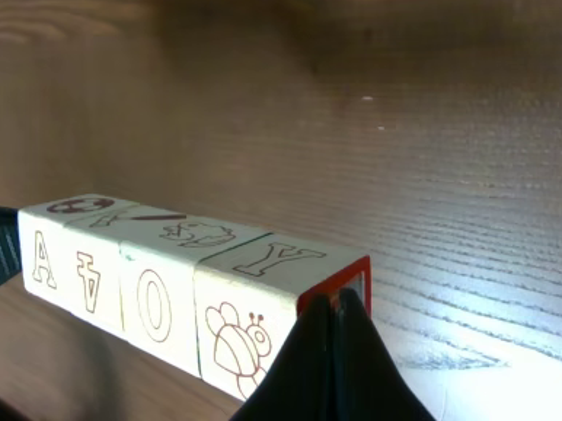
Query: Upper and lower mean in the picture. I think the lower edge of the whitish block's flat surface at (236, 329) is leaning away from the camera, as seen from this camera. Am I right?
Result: Yes
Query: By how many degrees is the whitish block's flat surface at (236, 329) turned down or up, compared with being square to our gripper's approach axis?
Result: 15° up
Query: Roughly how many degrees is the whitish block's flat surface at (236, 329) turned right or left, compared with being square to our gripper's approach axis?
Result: 32° left
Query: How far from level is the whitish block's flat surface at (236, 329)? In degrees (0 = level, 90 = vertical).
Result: 5°
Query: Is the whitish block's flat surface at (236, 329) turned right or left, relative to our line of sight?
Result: Left
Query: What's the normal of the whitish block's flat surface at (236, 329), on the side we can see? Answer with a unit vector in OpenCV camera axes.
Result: [-0.60, 0.23, -0.77]
